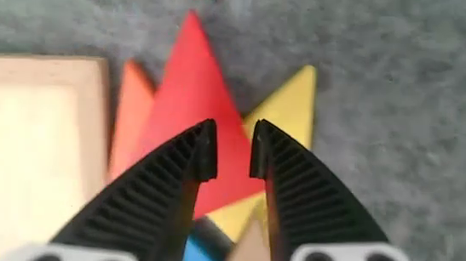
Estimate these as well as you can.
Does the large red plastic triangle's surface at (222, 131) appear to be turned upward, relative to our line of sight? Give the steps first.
Normal (right, down, forward): [0.02, 0.34, -0.94]
Result: no

